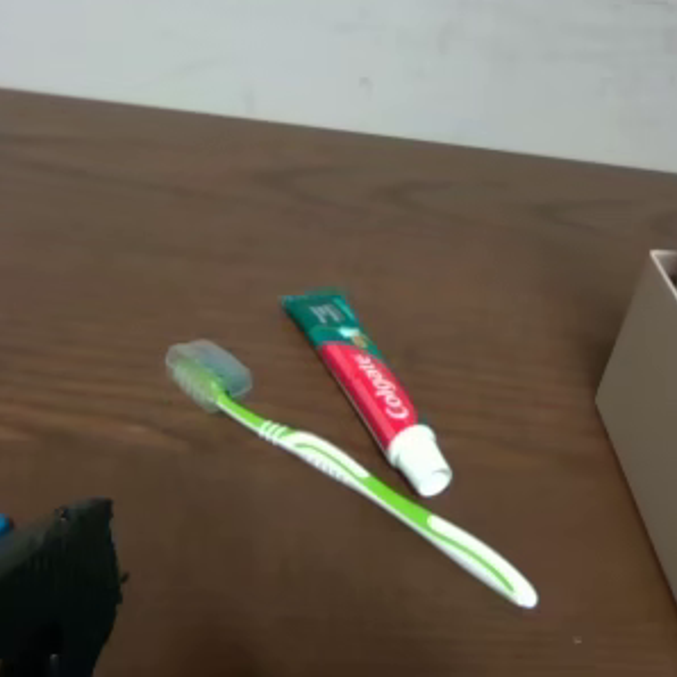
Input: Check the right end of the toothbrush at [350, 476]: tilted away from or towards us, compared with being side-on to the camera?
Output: Towards.
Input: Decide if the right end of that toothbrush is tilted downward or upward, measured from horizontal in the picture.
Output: Down.
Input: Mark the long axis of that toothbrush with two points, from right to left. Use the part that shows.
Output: [539, 597] and [165, 355]
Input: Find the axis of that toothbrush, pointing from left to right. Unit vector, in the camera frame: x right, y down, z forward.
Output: x=0.77, y=0.45, z=-0.45
